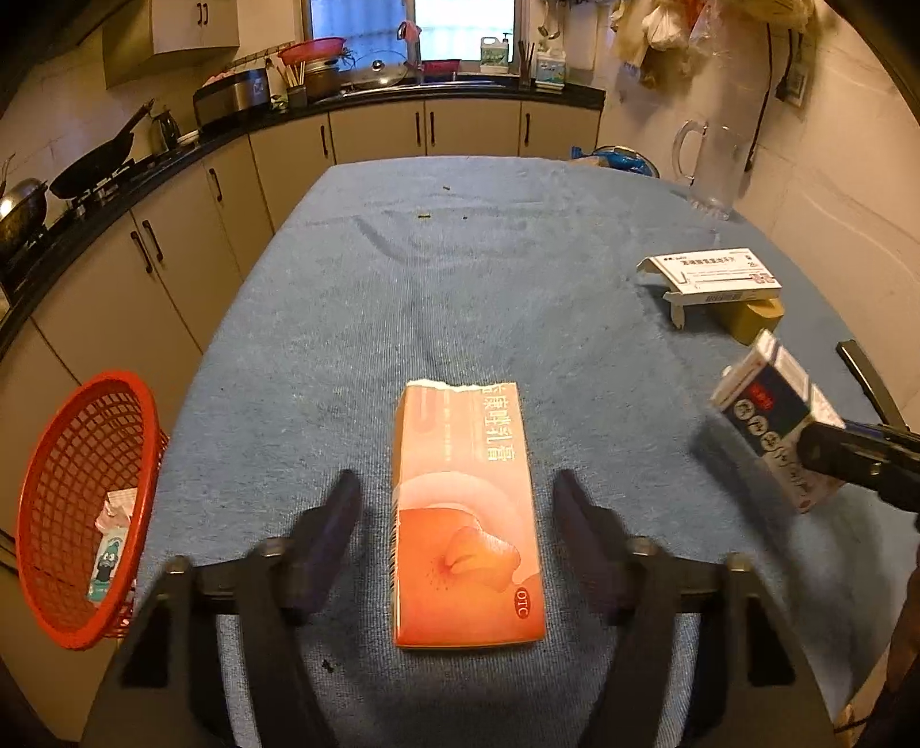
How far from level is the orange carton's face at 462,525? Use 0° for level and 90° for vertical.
2 degrees.
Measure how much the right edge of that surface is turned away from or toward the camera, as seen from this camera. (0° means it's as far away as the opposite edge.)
Away from the camera by 1 degree.
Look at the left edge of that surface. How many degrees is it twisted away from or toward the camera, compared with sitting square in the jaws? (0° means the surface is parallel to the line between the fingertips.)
0 degrees.
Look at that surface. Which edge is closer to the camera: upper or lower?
The lower edge.
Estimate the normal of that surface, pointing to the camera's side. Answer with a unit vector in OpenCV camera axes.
[0.01, -0.63, -0.78]
